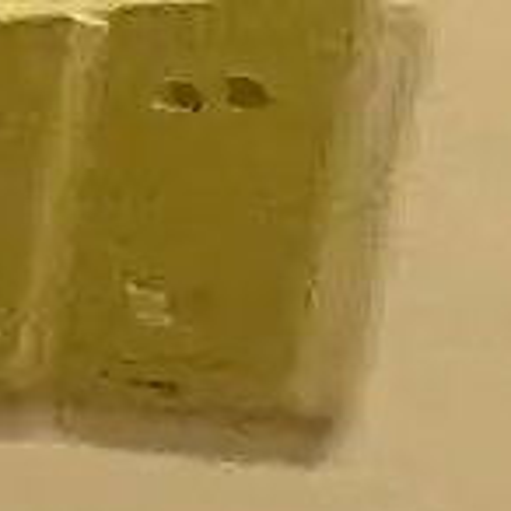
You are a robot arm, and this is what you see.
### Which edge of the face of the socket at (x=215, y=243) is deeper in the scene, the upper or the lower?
The upper edge.

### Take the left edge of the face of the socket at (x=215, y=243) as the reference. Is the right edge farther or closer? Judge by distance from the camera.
Closer.

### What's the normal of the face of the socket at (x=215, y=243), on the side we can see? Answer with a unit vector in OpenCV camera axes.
[-0.76, -0.15, -0.63]

